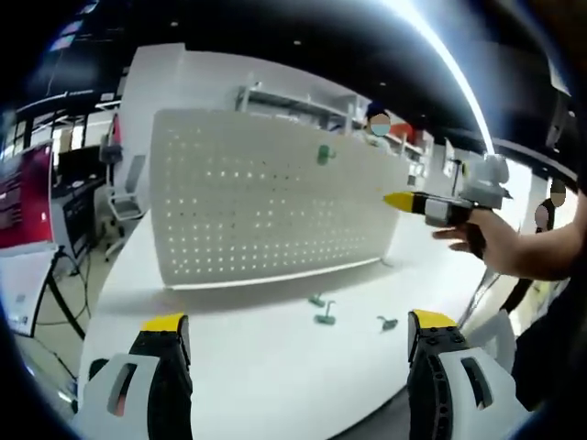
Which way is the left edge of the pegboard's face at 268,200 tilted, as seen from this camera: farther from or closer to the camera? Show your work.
Normal (right, down, forward): (0.43, 0.36, -0.83)
Result: Closer.
